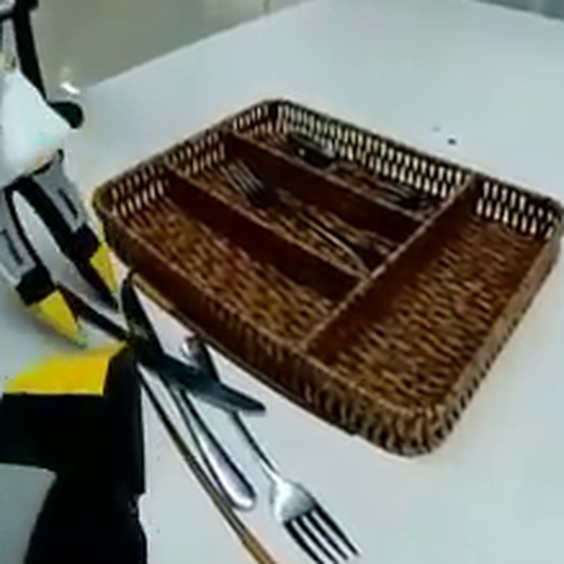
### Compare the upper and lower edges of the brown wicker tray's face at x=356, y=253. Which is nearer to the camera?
Lower

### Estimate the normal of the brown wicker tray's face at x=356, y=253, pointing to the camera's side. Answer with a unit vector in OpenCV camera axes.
(-0.09, -0.68, -0.73)

